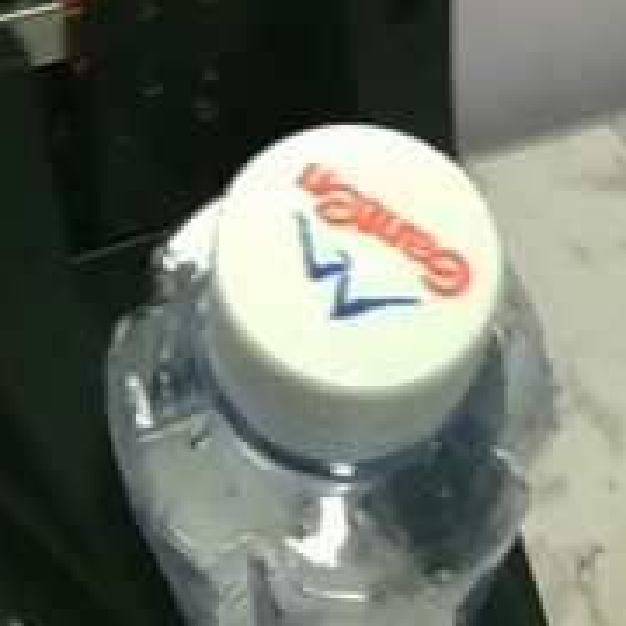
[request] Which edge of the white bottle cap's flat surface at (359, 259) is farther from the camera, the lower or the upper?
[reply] upper
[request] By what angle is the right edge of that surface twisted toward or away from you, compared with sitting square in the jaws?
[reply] away by 9 degrees
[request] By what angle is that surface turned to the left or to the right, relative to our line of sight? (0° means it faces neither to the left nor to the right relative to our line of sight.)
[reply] right by 8 degrees
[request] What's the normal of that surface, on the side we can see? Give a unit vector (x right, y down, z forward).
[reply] [0.10, -0.34, -0.94]
